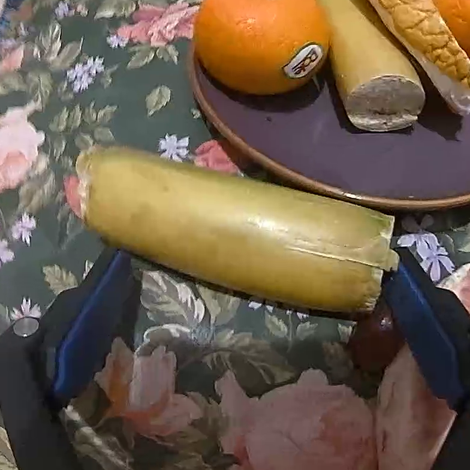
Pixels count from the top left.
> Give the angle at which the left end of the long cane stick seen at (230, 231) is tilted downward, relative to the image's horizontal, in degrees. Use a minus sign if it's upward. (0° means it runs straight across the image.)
-18
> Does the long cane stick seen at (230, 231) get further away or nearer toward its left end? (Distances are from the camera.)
further away
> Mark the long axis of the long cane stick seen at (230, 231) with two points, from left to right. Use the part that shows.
(71, 174) and (393, 277)
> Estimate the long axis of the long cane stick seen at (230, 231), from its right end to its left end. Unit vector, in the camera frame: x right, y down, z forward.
(-0.94, -0.30, 0.15)
